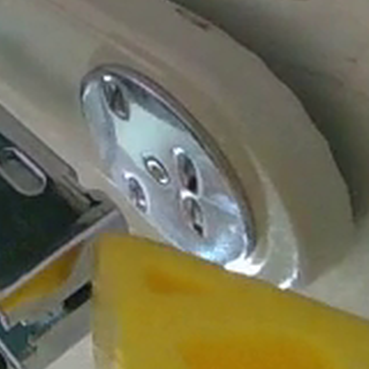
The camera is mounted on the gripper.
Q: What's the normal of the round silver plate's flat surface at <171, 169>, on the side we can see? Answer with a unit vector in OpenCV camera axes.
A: x=-0.73, y=0.52, z=-0.45
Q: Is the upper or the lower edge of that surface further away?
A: Lower.
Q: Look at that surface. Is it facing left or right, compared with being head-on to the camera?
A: Left.
